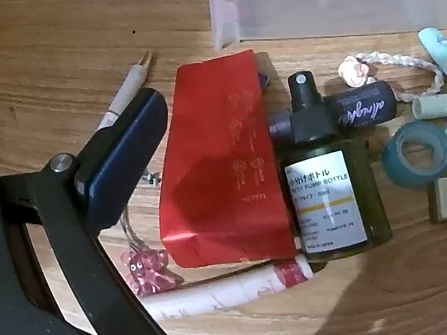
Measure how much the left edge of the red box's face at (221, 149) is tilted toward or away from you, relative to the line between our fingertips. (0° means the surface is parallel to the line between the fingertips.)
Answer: 8° away
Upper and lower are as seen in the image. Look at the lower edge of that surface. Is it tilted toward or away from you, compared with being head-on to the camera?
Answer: toward
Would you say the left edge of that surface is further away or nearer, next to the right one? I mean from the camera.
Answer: further away
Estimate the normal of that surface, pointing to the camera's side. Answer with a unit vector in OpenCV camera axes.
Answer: (-0.27, -0.58, -0.77)
